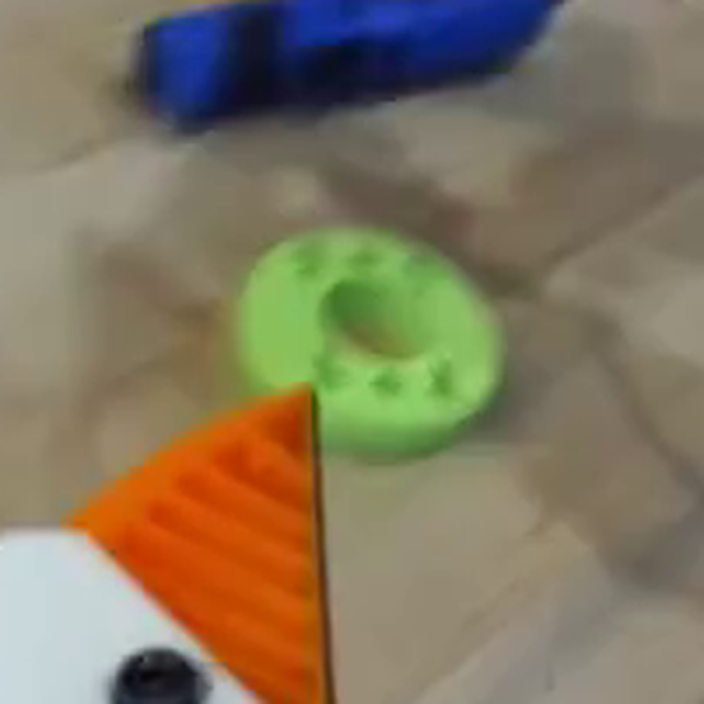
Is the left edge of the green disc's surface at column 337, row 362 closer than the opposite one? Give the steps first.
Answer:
Normal (right, down, forward): [0.27, -0.65, -0.71]
Result: Yes
